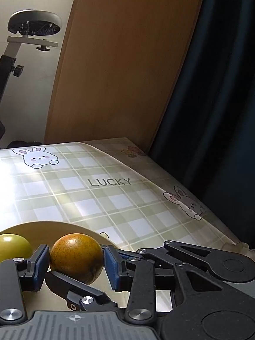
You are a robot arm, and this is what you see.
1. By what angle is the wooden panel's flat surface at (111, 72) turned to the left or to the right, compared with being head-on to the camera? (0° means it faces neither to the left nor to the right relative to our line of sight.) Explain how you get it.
Normal (right, down, forward): (0.17, 0.54, -0.83)
Result: 7° right
